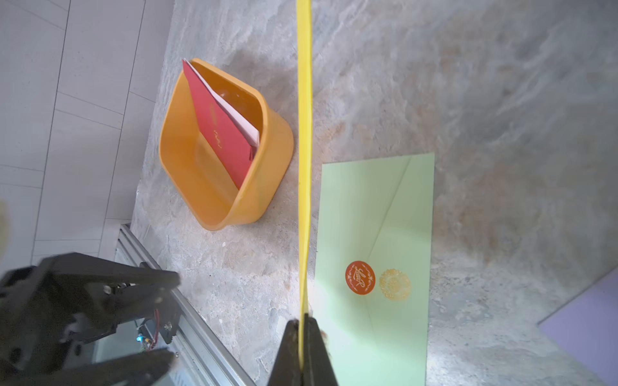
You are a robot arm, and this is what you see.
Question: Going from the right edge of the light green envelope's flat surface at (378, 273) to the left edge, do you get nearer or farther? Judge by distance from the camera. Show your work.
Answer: Normal (right, down, forward): (-0.55, -0.13, -0.83)
Result: farther

